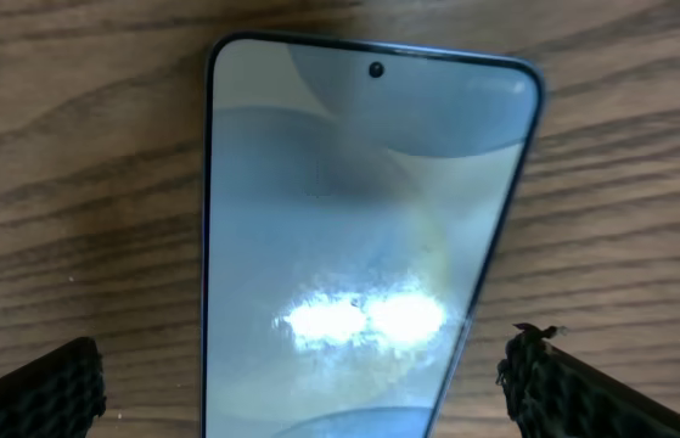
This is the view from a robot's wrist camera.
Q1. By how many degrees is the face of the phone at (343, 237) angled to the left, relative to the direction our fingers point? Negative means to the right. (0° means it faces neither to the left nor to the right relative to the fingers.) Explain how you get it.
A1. Normal (right, down, forward): (0.04, 0.39, -0.92)
Fingers: (-0.10, -0.44, 0.89)
Result: 4

